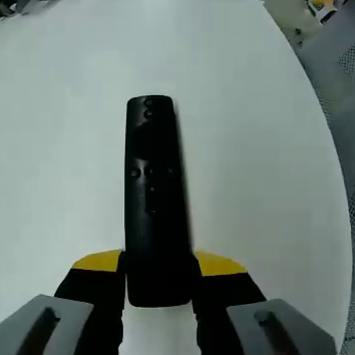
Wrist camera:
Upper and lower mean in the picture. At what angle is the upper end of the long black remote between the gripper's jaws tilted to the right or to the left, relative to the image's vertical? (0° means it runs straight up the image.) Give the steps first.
Ends: upper (149, 95); lower (163, 306)
Result: To the left by 4°
